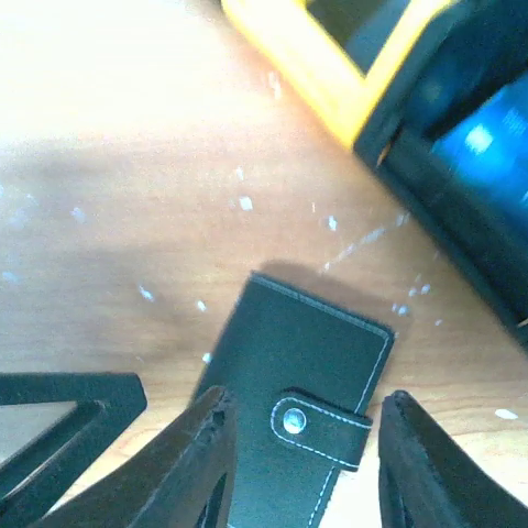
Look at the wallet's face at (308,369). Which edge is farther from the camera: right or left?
left

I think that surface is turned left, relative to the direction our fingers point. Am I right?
yes

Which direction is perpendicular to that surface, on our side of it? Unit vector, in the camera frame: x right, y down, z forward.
(-0.29, -0.26, -0.92)

